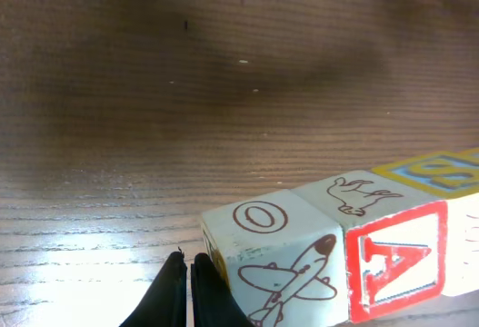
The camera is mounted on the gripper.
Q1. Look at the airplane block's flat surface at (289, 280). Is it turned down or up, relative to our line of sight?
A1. Down

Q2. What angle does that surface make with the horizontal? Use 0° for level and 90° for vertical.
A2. 7 degrees

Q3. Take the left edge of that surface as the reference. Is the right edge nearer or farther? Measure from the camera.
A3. Farther

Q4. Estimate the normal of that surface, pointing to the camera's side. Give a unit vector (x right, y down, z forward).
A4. (0.38, 0.17, -0.91)

